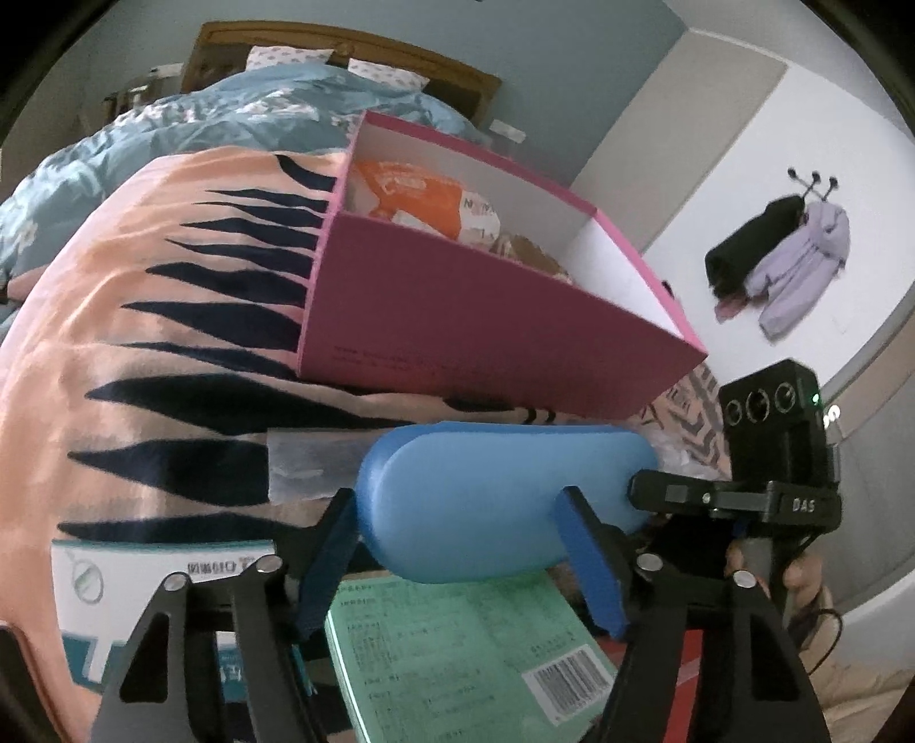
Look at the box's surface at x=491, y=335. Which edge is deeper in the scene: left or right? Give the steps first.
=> Normal (right, down, forward): [0.17, 0.78, -0.60]
Result: right
